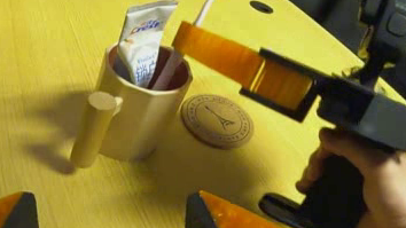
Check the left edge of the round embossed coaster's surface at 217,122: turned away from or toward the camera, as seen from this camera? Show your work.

Normal (right, down, forward): [0.39, -0.63, -0.67]
Result: Toward

